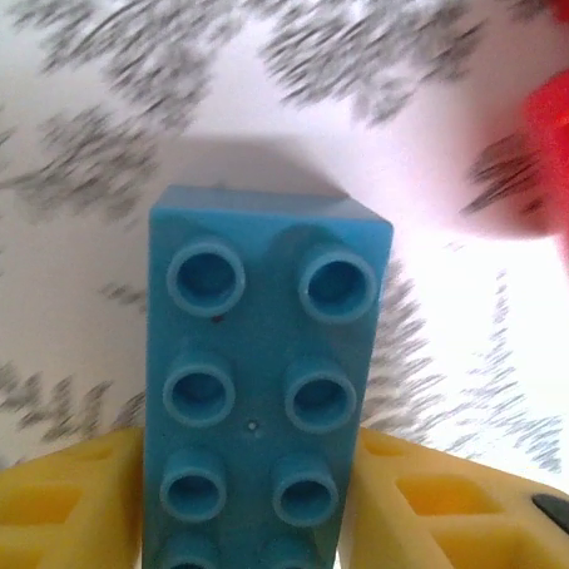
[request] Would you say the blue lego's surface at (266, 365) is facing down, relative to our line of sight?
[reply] Yes.
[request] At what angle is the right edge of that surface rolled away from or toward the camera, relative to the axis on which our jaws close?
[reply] 0°.
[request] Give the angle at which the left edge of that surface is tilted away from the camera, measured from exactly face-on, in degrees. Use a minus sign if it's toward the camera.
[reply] -4
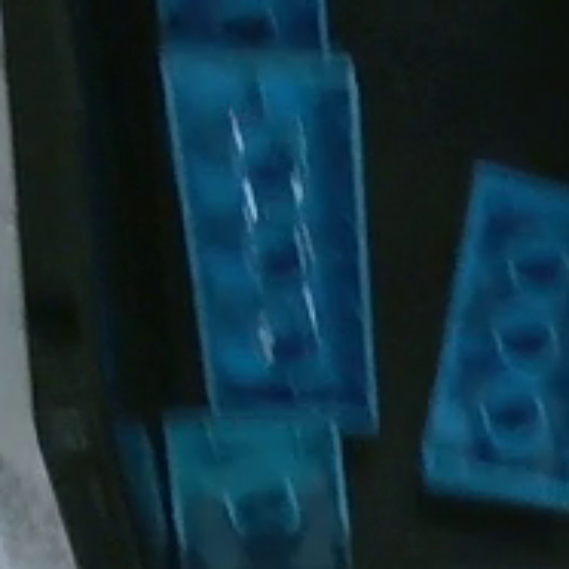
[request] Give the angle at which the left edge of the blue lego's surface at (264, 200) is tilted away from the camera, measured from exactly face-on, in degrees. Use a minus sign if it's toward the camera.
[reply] -6
